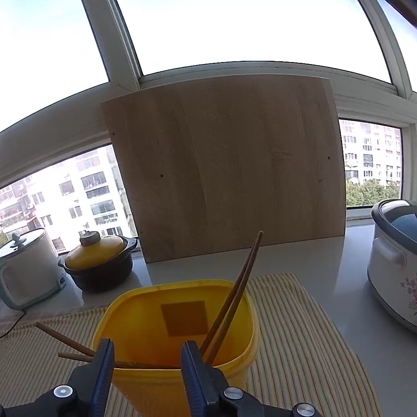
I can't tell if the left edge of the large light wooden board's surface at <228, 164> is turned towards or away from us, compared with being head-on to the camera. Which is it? Towards
